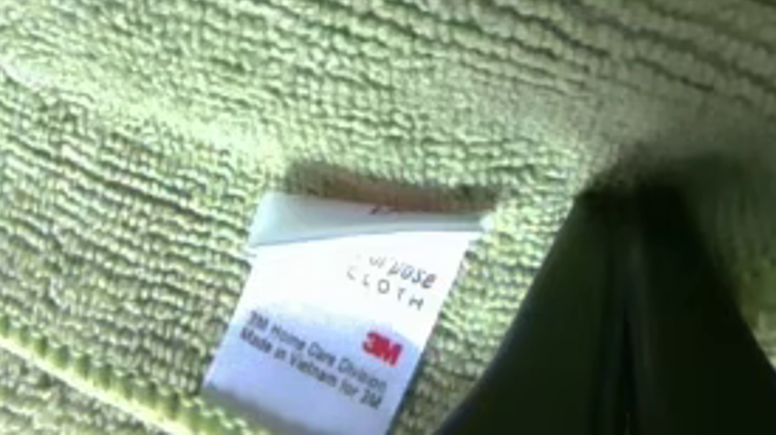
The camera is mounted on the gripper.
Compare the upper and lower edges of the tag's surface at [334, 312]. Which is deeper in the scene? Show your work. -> Normal (right, down, forward): (-0.45, 0.54, -0.71)
Result: Lower.
